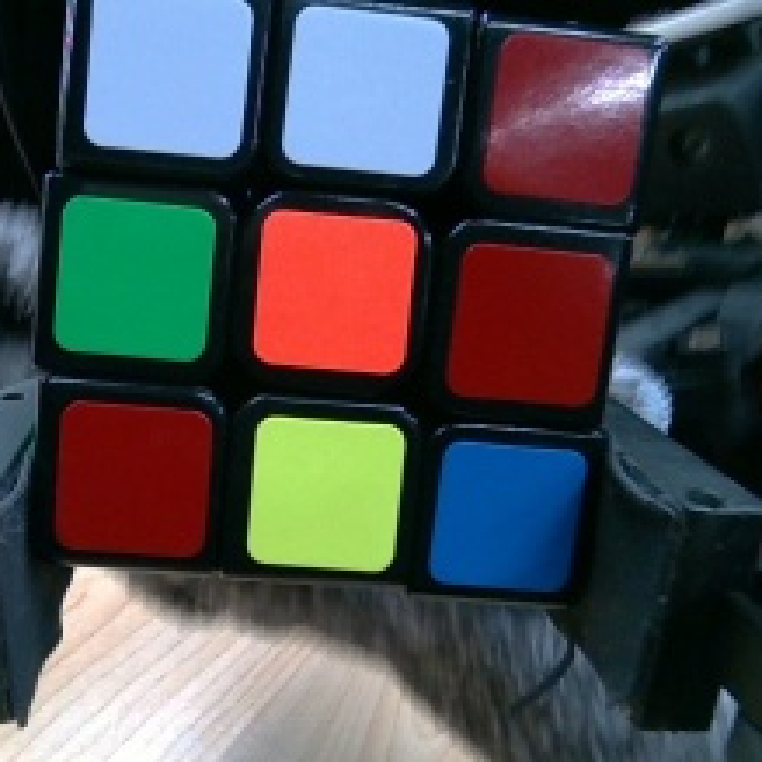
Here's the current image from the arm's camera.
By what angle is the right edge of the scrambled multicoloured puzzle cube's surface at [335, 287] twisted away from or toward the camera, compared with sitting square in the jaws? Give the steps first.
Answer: Normal (right, down, forward): [0.16, 0.08, -0.98]
Line between the fingertips: [0.98, 0.01, 0.21]
Result: Toward by 3°
